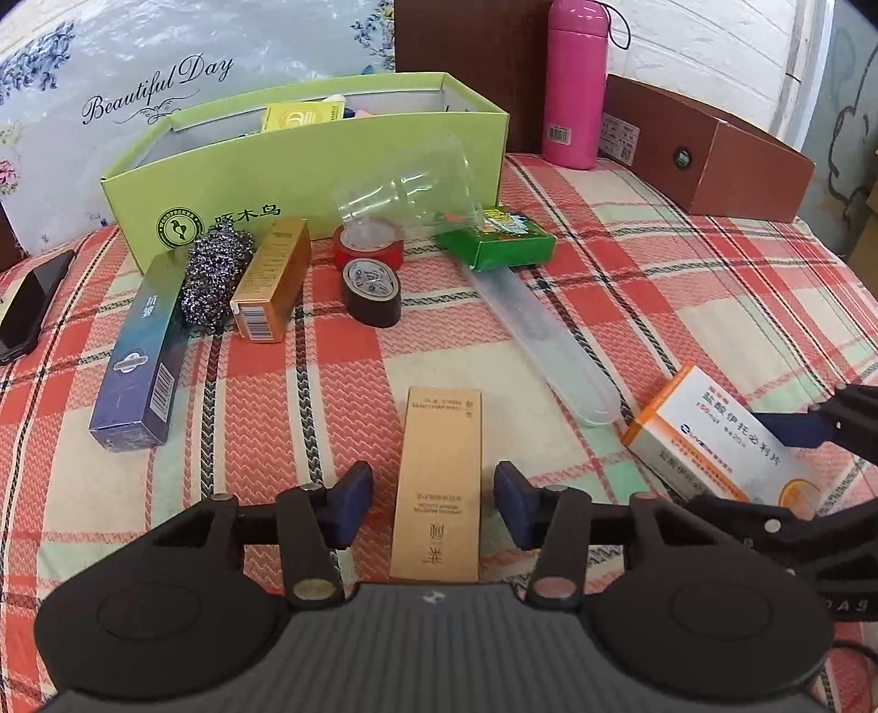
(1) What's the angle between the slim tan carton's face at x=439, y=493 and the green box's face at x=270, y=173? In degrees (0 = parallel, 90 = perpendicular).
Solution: 87°
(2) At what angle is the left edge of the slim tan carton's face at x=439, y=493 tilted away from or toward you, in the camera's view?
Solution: toward by 1°
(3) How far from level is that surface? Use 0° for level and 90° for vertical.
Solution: 2°
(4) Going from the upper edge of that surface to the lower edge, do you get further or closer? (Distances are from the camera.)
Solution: closer
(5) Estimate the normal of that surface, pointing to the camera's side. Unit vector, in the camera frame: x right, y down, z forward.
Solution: [0.02, -0.65, -0.76]
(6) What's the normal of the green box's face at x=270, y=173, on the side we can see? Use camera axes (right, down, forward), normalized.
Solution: [0.24, 0.77, -0.58]
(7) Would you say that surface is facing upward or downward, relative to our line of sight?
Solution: down
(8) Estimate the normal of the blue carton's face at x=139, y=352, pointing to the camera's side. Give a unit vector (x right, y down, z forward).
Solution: [0.02, -0.65, -0.76]
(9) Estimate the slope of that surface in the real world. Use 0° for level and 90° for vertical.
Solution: 2°
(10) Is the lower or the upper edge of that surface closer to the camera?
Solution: lower
